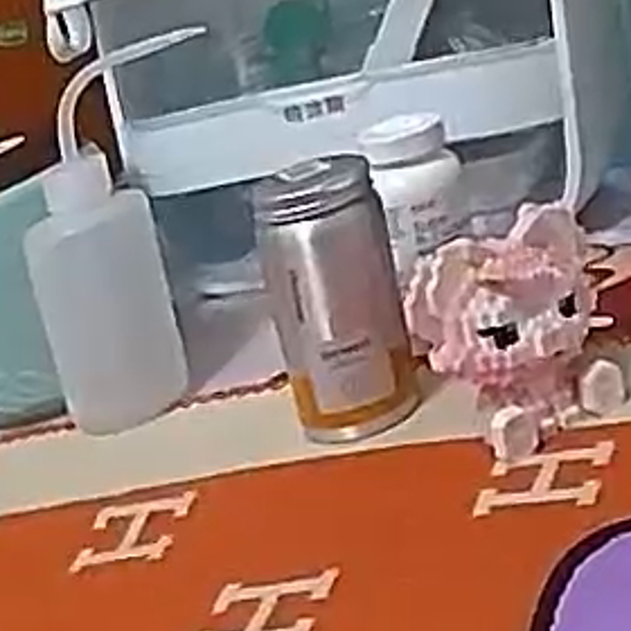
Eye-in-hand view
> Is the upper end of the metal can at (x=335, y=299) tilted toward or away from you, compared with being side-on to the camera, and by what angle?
15 degrees toward
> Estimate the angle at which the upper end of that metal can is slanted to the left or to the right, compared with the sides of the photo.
13 degrees left
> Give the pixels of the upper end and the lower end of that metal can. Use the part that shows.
(x=304, y=163) and (x=369, y=434)
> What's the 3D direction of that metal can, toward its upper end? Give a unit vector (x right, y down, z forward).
x=-0.27, y=-0.93, z=-0.26
